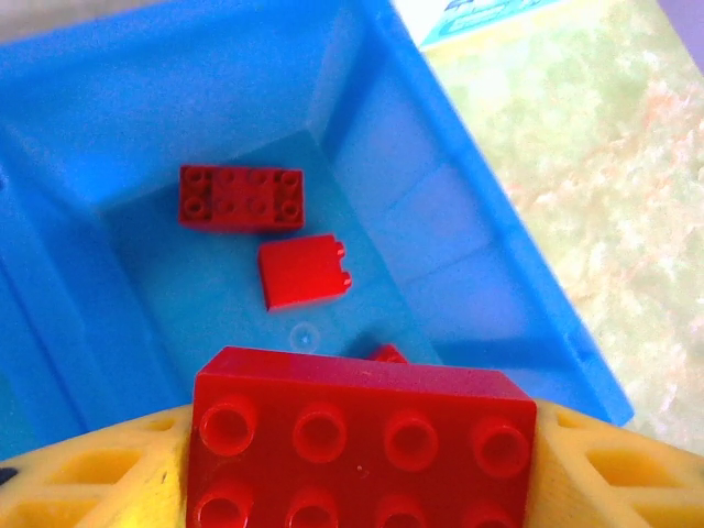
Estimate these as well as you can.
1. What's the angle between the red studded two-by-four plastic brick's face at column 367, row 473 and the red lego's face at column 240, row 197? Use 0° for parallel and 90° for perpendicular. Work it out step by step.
Normal (right, down, forward): [0.03, 0.02, -1.00]
Other normal: [0.23, -0.11, -0.97]
Result: 14°
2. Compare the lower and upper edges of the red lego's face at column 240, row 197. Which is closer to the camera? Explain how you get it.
Normal (right, down, forward): [0.23, -0.11, -0.97]
Result: the lower edge
